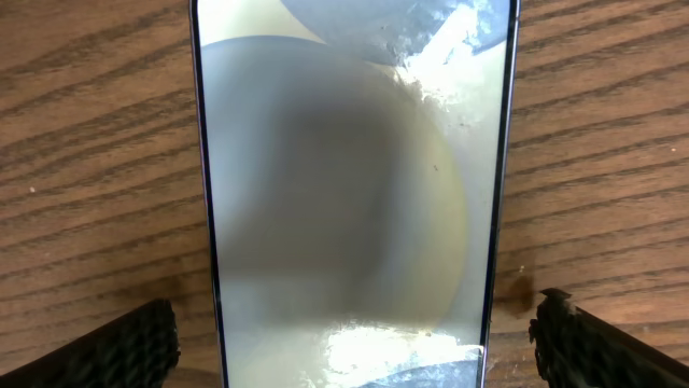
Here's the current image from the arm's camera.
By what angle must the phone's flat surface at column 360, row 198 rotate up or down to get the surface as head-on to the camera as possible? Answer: Turn it up by 14 degrees
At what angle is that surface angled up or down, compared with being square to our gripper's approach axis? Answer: Up by 13 degrees
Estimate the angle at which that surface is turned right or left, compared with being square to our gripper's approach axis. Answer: Left by 2 degrees
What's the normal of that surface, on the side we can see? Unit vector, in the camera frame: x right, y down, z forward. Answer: x=-0.03, y=0.22, z=-0.97
